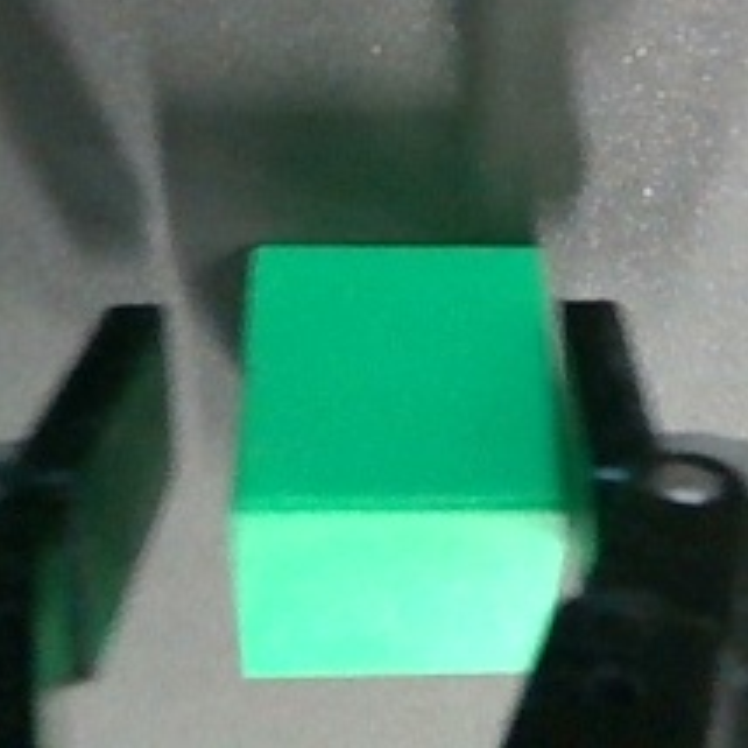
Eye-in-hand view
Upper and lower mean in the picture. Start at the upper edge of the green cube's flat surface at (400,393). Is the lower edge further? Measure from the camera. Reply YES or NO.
NO
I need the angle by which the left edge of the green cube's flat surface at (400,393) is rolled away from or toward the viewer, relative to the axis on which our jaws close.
toward by 3 deg
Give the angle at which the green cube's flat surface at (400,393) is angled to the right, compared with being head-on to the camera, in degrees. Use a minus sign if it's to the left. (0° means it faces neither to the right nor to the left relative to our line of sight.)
0
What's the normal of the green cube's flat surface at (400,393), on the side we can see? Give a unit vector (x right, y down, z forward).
[-0.01, -0.59, -0.81]
